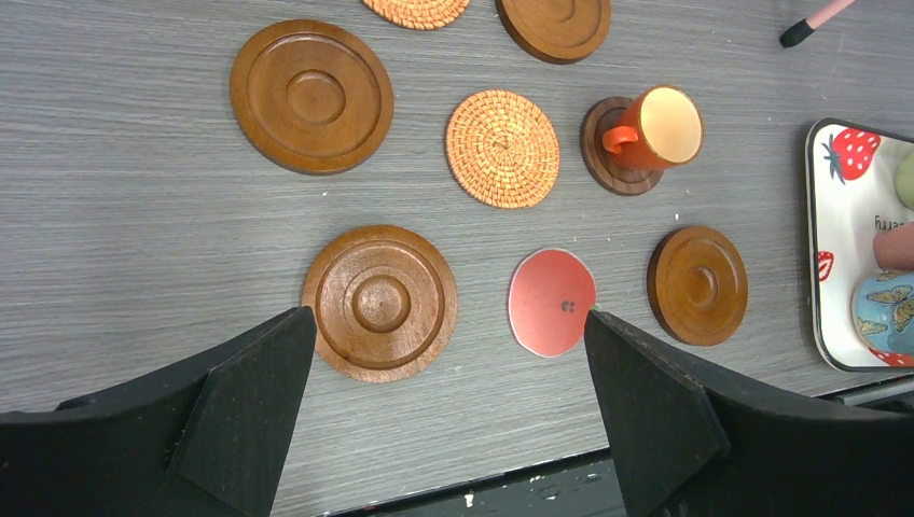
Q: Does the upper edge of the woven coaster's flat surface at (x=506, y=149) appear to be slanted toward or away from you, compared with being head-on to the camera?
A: Away from me.
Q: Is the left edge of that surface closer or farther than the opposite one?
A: Closer.
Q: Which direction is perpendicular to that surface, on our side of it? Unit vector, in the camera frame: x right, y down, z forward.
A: x=0.31, y=-0.10, z=-0.94
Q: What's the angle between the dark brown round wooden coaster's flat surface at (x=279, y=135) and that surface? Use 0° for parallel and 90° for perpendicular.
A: 2°.
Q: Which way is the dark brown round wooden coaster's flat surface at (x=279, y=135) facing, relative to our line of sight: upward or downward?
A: Upward.
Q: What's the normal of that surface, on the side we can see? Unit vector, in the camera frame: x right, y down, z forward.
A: x=0.35, y=-0.09, z=-0.93
